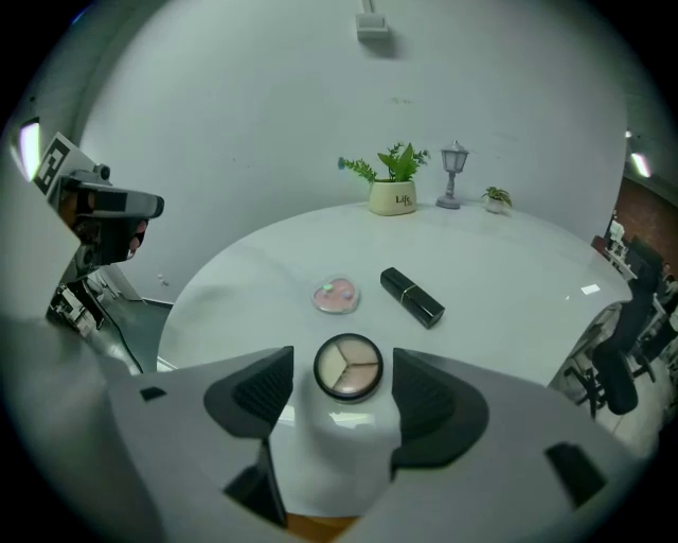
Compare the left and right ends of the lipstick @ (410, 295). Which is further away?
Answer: Left.
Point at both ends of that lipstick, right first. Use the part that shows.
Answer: (438, 321) and (382, 271)
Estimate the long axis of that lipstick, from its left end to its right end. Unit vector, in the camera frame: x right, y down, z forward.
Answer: [0.44, 0.53, -0.72]
